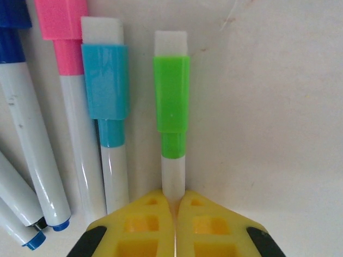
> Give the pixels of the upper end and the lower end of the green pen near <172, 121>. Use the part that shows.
<169, 30> and <175, 211>
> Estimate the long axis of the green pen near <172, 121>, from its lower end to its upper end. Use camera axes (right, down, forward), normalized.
[-0.03, -0.90, -0.44]
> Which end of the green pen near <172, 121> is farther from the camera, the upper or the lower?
The lower end
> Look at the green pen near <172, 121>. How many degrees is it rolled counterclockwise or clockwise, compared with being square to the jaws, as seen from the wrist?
2 degrees counterclockwise
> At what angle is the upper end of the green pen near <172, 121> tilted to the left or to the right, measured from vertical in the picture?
2 degrees to the left
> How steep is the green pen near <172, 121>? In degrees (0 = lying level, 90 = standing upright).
5 degrees
